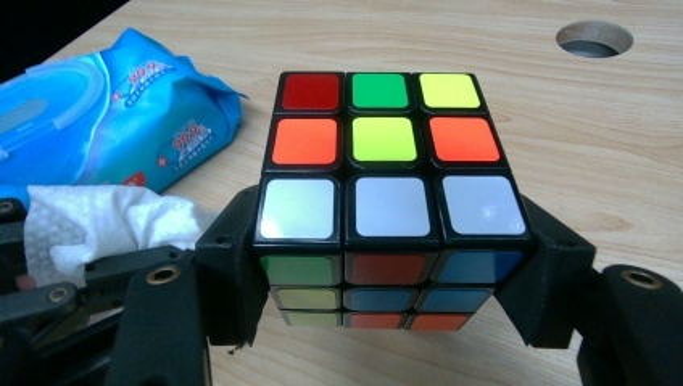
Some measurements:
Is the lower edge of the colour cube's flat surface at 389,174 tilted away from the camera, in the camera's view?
No.
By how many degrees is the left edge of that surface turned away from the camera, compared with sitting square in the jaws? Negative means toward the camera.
1
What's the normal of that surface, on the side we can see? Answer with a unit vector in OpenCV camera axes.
(0.00, -0.52, -0.86)
